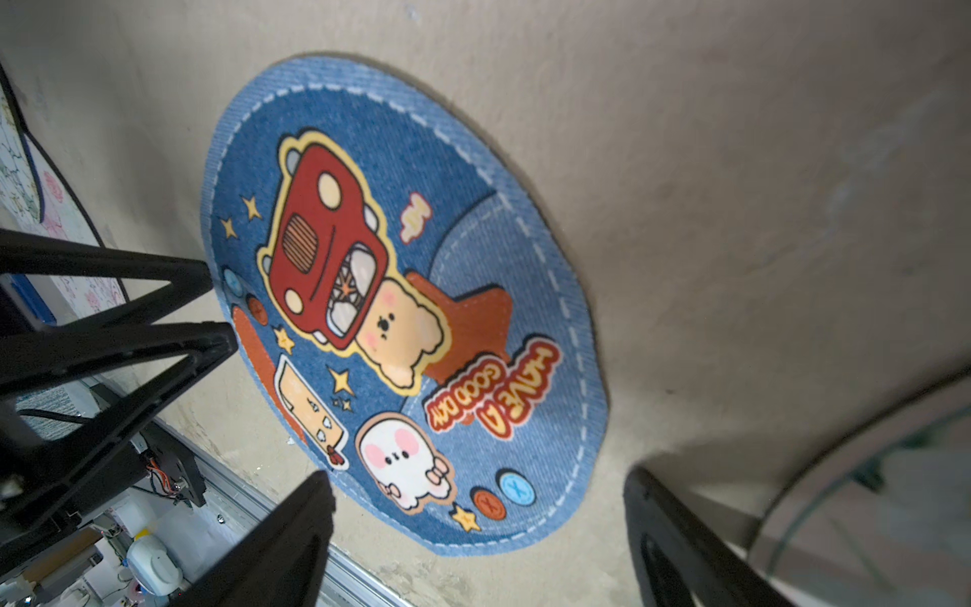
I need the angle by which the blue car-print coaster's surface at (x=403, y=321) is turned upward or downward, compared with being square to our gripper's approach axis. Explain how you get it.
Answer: Normal (right, down, forward): [-0.44, 0.40, -0.81]
Fingers: [-0.01, -0.45, 0.89]
Result: 0°.
